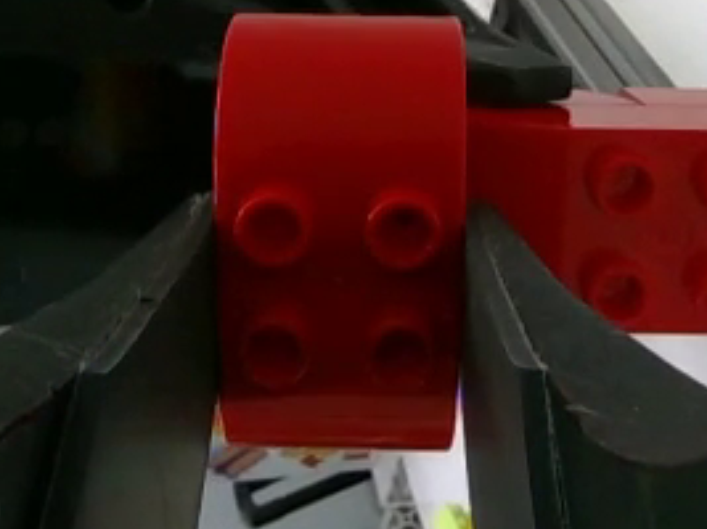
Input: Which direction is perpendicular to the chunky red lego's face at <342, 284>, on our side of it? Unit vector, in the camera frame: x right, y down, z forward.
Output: x=-0.04, y=0.31, z=-0.95
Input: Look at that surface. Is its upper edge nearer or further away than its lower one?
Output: Nearer.
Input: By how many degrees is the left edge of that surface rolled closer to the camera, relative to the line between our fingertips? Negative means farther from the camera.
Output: 0
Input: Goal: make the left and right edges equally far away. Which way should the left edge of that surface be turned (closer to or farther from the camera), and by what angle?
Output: Turn it 3° closer to the camera.
